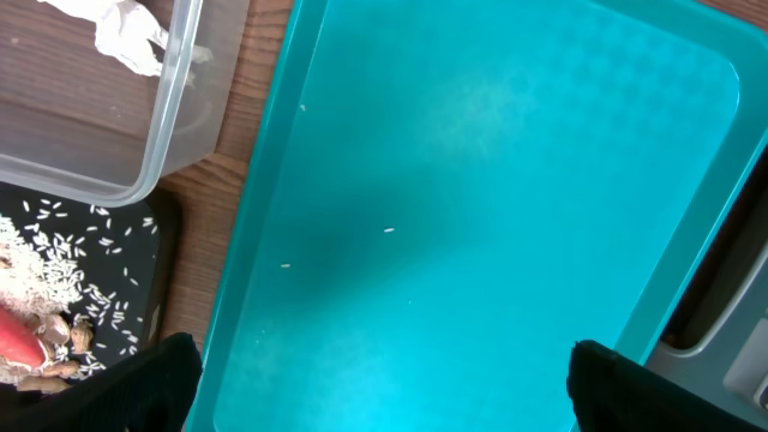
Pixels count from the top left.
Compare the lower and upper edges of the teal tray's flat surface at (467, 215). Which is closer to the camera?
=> upper
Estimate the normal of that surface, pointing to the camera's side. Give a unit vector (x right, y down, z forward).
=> (0.03, 0.23, -0.97)
